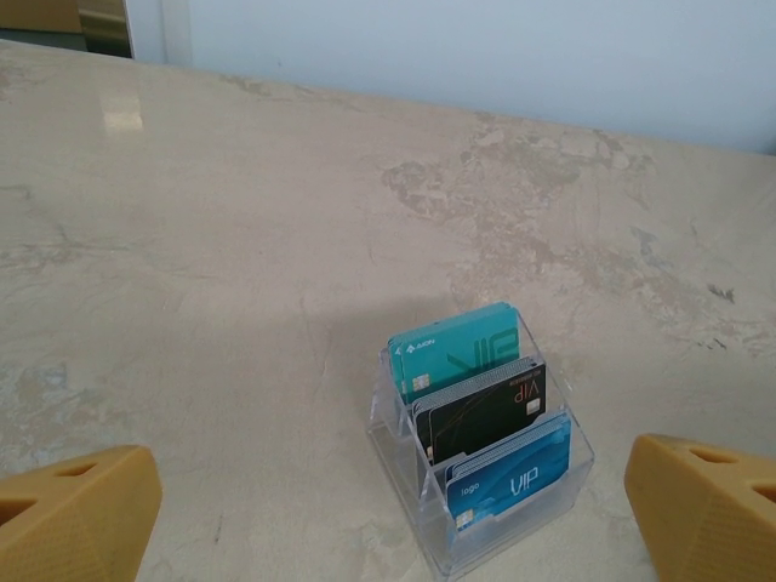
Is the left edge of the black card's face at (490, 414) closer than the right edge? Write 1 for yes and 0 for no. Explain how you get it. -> Normal (right, down, forward): [0.50, 0.15, -0.85]
Result: 1
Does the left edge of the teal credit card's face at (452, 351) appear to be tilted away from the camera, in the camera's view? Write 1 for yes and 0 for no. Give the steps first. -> Normal (right, down, forward): [0.49, 0.12, -0.86]
Result: 0
